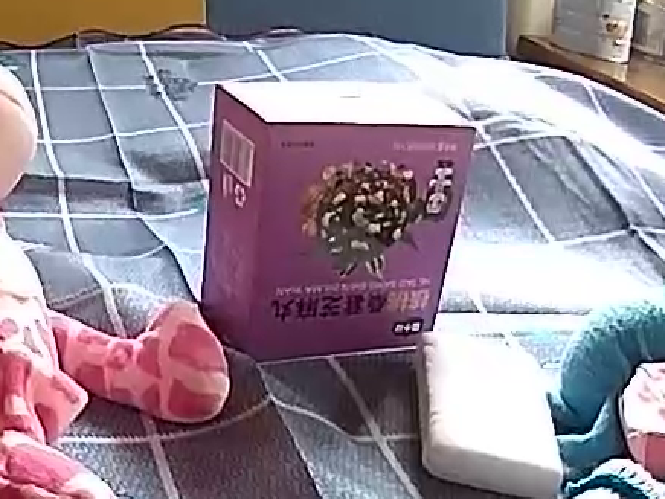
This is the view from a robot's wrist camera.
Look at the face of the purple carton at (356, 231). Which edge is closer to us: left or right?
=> Left.
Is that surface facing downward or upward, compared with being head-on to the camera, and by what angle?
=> 27 deg down.
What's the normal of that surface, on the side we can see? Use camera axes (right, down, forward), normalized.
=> x=0.43, y=0.42, z=-0.79
